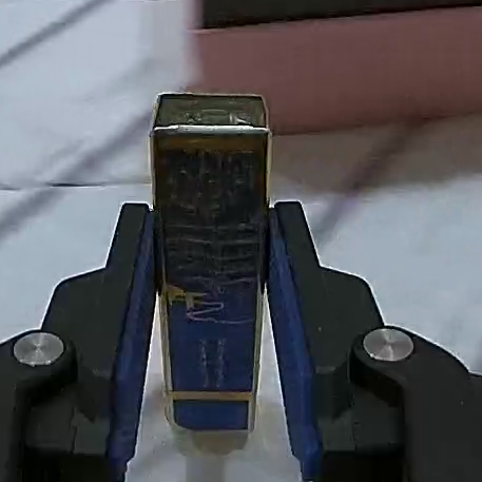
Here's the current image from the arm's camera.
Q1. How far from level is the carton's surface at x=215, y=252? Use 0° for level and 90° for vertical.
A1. 65 degrees

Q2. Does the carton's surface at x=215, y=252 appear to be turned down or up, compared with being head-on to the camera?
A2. Down

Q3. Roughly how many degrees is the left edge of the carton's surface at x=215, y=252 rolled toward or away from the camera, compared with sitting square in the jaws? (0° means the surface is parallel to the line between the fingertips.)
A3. Away from the camera by 1 degree

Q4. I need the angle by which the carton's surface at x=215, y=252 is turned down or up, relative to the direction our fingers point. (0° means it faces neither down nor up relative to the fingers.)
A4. Down by 3 degrees

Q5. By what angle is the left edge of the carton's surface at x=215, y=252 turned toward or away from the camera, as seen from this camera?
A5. Toward the camera by 1 degree

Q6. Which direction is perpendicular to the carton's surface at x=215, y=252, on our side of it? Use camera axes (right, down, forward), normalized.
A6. (0.05, 0.57, -0.82)

